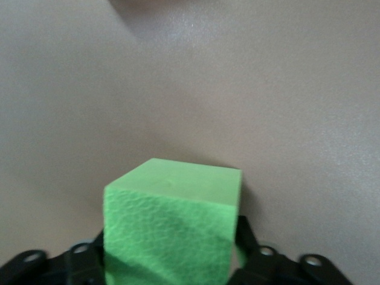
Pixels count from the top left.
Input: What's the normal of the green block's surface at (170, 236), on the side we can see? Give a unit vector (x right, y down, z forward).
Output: [-0.13, 0.14, -0.98]
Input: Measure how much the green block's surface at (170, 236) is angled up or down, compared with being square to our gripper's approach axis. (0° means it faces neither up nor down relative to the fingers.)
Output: 3 degrees down
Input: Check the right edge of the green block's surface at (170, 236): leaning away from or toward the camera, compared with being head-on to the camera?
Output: Toward the camera
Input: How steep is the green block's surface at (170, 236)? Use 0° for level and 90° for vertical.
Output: 4 degrees
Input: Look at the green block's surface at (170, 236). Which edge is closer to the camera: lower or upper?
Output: The upper edge
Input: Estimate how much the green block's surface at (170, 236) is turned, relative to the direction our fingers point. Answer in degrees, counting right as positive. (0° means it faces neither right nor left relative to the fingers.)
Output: -6
